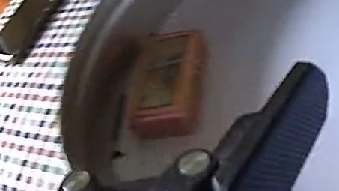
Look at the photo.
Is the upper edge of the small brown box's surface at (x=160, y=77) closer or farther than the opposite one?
farther
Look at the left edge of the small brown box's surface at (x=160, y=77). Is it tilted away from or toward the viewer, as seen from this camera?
away from the viewer
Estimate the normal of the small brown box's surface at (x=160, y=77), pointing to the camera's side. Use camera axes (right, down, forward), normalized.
[-0.46, -0.63, -0.62]
